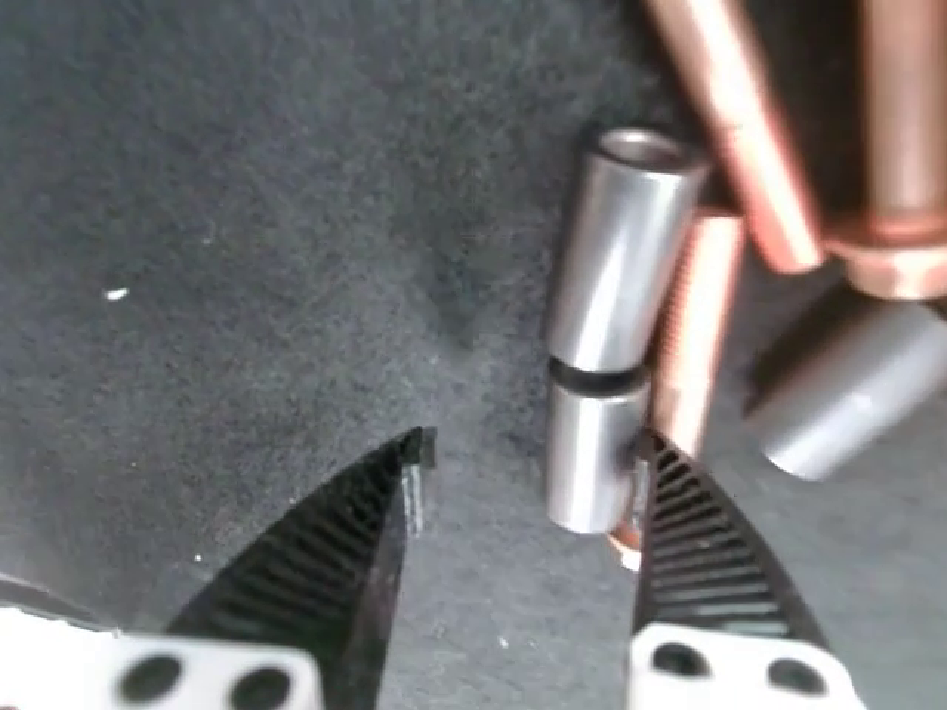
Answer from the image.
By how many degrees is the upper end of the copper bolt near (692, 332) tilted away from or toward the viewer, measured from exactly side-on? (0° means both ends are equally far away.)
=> Toward by 32°
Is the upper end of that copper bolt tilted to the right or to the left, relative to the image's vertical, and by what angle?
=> Right by 12°
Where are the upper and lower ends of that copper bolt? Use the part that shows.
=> (719, 210) and (666, 450)
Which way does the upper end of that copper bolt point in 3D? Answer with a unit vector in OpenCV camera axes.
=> [0.00, -0.82, -0.57]
